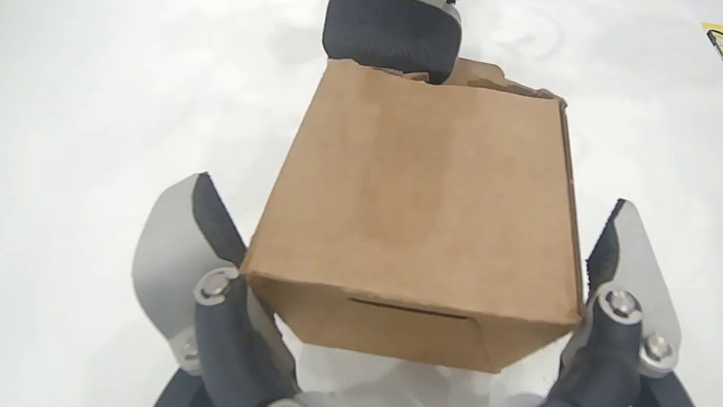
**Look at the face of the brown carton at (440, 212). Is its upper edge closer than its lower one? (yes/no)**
No.

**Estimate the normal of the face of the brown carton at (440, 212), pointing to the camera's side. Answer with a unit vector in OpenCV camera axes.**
[-0.04, -0.49, -0.87]

